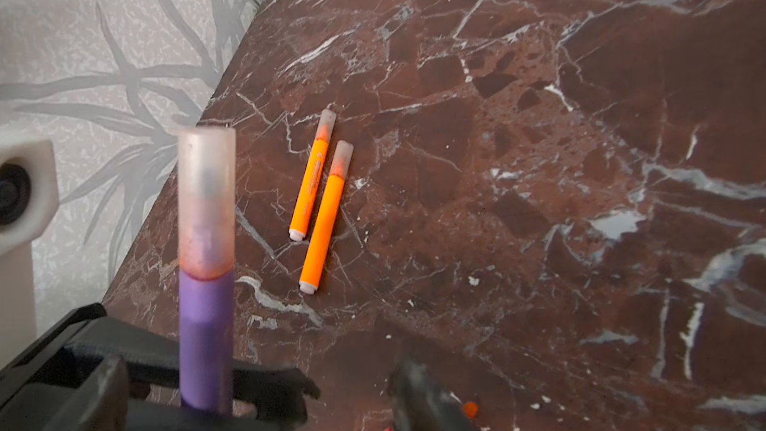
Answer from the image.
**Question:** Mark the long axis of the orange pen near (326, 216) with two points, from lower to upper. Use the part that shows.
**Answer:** (306, 293) and (345, 141)

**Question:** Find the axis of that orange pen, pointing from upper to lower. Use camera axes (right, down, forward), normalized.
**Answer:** [-0.19, 0.90, -0.39]

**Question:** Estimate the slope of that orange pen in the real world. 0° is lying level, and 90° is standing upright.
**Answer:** 0 degrees.

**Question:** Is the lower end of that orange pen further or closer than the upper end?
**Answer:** Closer.

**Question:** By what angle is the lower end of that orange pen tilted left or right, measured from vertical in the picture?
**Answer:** 14 degrees left.

